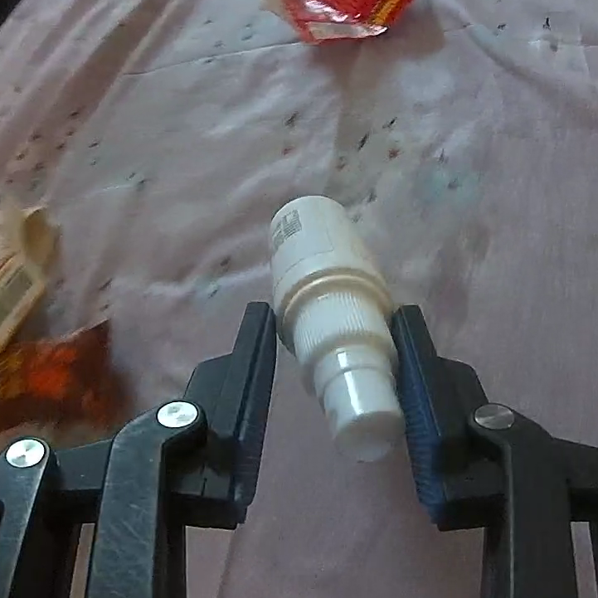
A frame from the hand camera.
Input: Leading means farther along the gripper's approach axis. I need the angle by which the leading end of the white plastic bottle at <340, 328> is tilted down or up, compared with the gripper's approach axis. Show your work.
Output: Ends: upper <310, 194>; lower <371, 460>
Axis, lower to upper (right, down, forward): x=-0.11, y=-0.73, z=0.68
Fingers: x=0.05, y=-0.46, z=0.89
Result: 20 degrees up
